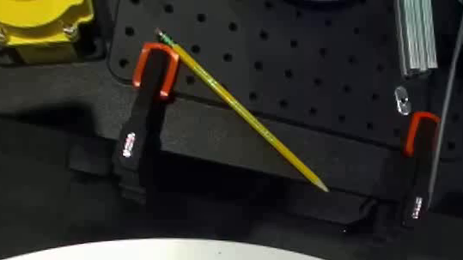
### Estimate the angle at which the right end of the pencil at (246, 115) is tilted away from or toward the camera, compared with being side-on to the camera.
2 degrees toward

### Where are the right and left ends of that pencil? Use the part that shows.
(327, 192) and (156, 29)

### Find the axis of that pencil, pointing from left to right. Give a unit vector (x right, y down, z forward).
x=0.74, y=0.67, z=-0.04

